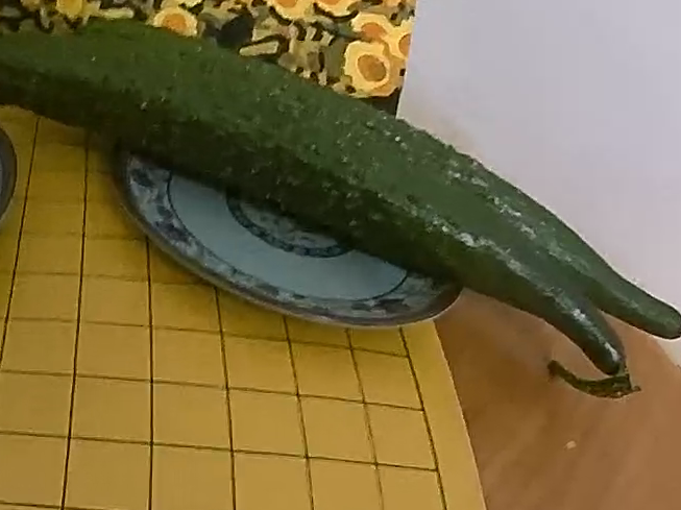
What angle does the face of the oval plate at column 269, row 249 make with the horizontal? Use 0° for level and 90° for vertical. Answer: 3°
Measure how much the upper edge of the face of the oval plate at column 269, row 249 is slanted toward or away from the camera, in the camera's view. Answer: away from the camera by 52°
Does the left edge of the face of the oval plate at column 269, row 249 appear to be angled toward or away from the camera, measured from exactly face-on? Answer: toward the camera
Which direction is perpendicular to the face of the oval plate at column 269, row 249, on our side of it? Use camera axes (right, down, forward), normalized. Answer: x=0.32, y=-0.76, z=-0.57
